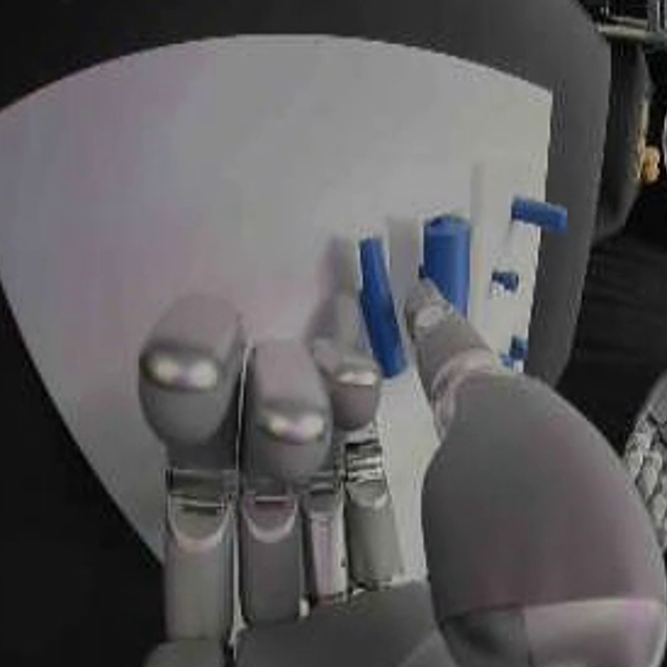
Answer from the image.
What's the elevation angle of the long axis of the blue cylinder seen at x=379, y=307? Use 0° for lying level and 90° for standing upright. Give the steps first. Ends: upper x=366, y=238; lower x=391, y=376
Axis, lower to upper (right, down, forward): (-0.27, -0.88, -0.38)
Up: (0.61, 0.25, -0.75)
Result: 6 deg
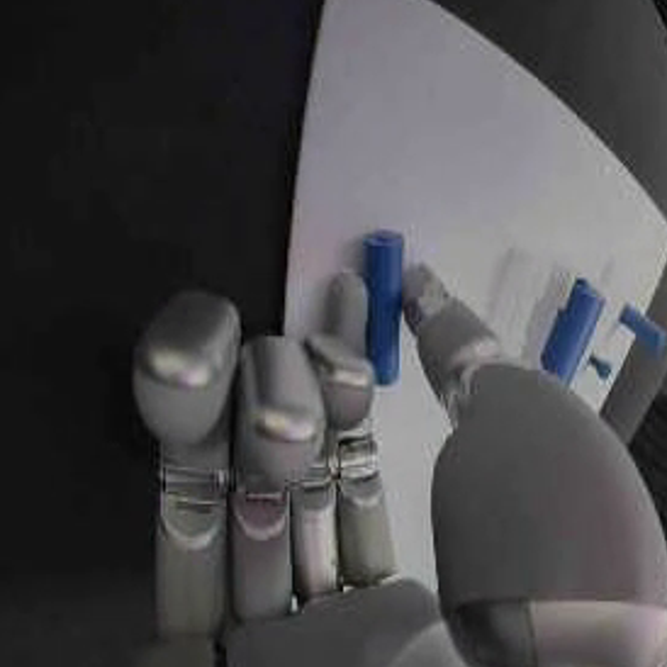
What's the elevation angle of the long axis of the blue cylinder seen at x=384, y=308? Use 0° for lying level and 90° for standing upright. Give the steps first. Ends: lower x=387, y=383; upper x=381, y=232
Axis, upper to lower (right, down, forward): (0.14, 0.78, 0.61)
Up: (0.30, 0.46, -0.84)
Result: 6 deg
